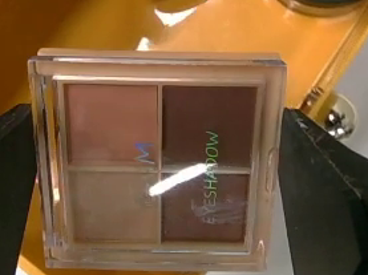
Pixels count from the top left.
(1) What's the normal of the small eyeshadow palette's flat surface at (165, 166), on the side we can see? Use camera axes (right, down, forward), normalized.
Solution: x=0.01, y=0.42, z=-0.91
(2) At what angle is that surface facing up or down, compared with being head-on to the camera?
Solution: Down by 28°.
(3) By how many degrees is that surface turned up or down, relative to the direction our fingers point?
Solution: Up by 34°.
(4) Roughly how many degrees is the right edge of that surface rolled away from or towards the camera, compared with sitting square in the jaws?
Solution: 0°.
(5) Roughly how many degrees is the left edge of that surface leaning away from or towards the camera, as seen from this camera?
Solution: Away by 2°.
